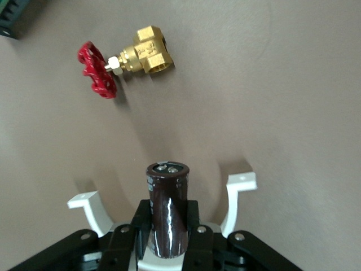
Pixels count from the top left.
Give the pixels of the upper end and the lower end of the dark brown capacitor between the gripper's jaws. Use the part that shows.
(164,161) and (172,258)
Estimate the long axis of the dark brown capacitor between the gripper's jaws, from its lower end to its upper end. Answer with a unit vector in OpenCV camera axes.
[-0.06, -0.98, -0.17]
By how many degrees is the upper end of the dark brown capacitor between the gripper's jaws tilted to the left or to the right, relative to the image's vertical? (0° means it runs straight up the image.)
to the left by 5°
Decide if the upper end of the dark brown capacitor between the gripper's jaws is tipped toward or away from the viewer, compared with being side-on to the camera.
toward the viewer
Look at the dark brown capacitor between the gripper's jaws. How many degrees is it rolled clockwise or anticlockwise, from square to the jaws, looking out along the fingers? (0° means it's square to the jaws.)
anticlockwise by 2°
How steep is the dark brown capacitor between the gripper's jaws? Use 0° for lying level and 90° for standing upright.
0°
